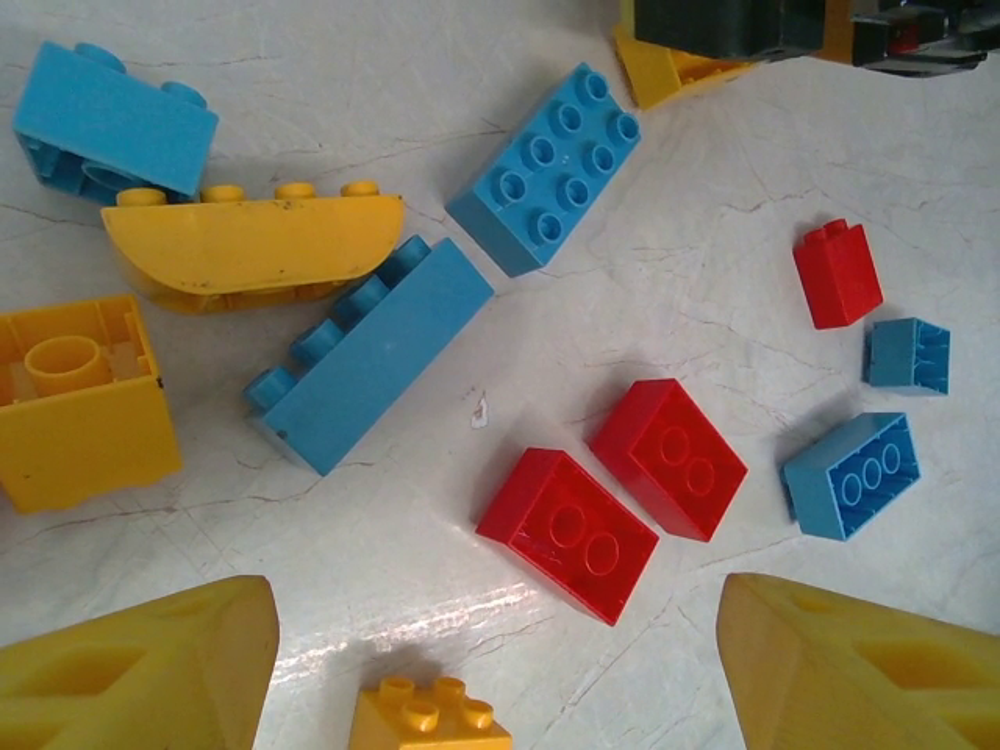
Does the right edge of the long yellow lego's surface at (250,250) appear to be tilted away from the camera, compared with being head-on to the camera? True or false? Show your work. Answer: Normal (right, down, forward): x=0.50, y=-0.05, z=-0.87
Result: True
